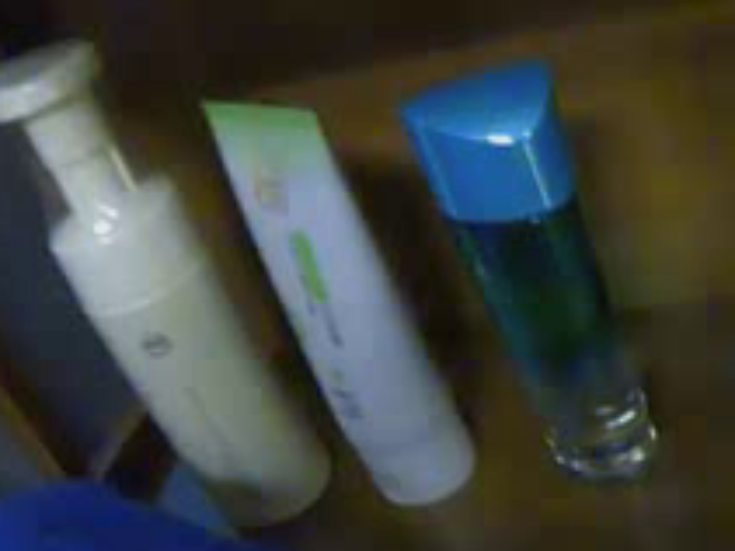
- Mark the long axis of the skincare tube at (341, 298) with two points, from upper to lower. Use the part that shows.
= (252, 90) and (444, 501)
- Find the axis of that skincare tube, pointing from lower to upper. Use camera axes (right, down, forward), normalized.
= [-0.35, -0.86, -0.37]
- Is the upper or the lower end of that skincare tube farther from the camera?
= The lower end.
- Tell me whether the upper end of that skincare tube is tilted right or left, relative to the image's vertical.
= Left.
